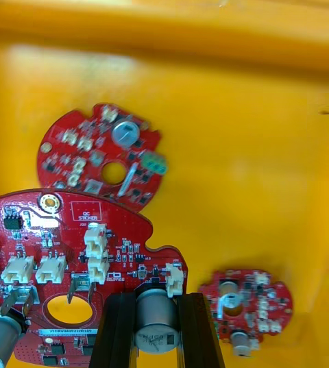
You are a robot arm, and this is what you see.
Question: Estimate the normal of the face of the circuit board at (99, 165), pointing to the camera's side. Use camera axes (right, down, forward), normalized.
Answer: [0.21, 0.44, -0.87]

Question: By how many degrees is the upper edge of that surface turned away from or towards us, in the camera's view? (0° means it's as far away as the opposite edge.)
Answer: Towards by 22°

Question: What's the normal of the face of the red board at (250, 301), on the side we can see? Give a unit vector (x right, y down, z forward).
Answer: [-0.12, 0.38, -0.92]

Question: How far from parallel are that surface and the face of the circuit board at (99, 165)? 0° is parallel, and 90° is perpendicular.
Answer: 19°

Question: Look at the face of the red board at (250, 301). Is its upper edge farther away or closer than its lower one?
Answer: Closer

